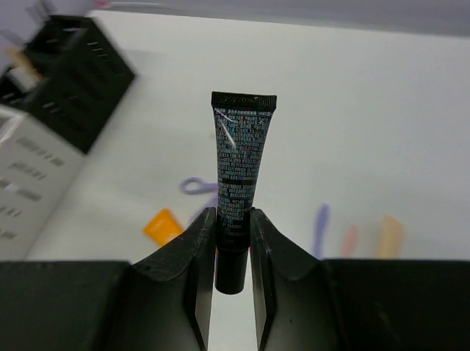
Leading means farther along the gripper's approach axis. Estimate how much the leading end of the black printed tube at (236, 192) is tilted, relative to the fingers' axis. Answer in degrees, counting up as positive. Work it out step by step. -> Ends: upper (245, 93); lower (227, 294)
Axis, lower to upper (right, down, forward): x=0.08, y=-0.94, z=-0.32
Fingers: x=0.00, y=-0.76, z=0.65
Result: 59
